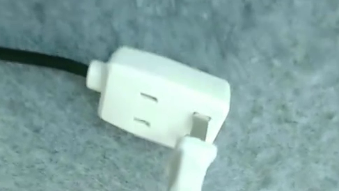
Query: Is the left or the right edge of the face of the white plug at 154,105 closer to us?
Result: The right edge
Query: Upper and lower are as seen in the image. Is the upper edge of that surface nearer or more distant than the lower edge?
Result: Nearer
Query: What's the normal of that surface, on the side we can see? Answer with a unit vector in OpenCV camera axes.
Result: x=-0.17, y=0.53, z=-0.83
